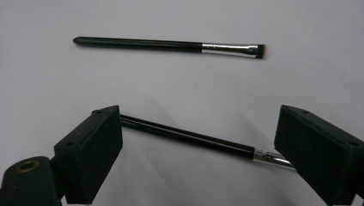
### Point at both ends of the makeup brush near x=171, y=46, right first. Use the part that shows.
x=264, y=51 and x=73, y=41

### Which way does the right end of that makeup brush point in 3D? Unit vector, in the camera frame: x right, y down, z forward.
[1.00, 0.07, -0.06]

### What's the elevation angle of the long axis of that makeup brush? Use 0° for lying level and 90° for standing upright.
0 degrees

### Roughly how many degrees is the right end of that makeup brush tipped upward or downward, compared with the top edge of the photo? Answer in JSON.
{"direction": "down", "degrees": 3}

